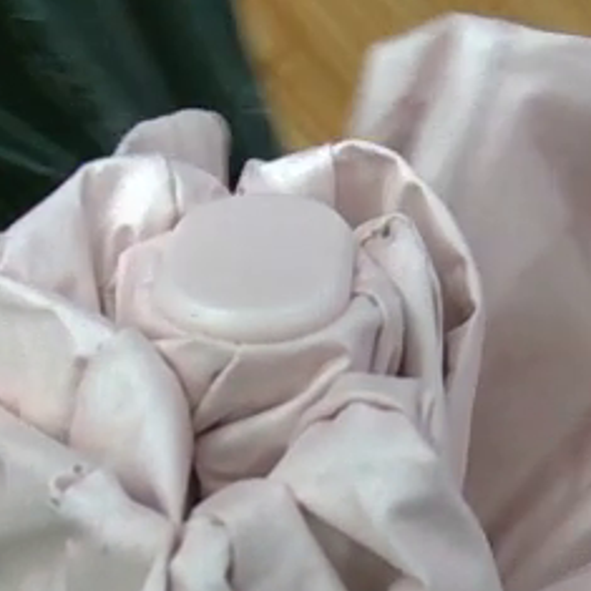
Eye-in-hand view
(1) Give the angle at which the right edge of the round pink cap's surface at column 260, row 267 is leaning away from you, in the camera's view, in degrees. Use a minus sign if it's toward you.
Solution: -5
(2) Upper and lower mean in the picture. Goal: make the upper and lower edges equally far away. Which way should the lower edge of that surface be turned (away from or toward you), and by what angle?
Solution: Turn it 46 degrees away from me
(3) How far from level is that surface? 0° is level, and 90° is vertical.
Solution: 16 degrees
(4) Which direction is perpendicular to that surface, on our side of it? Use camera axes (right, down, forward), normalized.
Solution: x=-0.03, y=-0.70, z=-0.71
